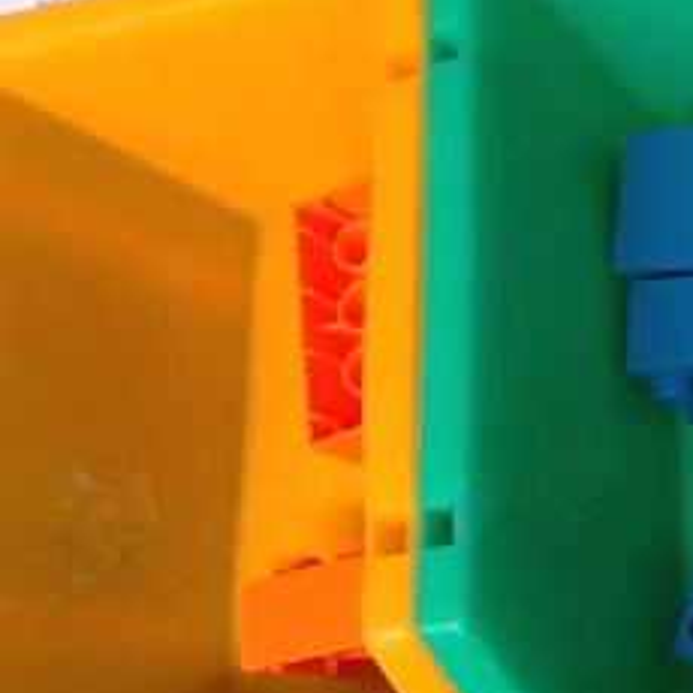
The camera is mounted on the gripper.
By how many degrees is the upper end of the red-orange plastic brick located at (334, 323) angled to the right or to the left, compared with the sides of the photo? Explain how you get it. Ends: upper (335, 185); lower (334, 459)
Result: 0 degrees
